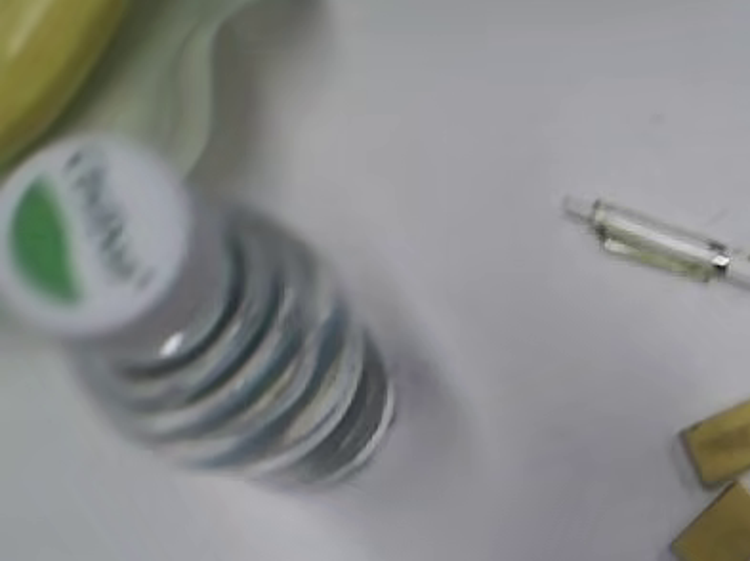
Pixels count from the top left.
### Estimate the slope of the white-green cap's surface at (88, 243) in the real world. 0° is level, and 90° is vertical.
2 degrees.

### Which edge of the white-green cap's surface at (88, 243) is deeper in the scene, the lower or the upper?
Upper.

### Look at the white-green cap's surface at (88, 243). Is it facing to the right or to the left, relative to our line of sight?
Left.

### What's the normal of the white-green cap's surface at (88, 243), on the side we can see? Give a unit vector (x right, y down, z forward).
(-0.11, -0.26, -0.96)

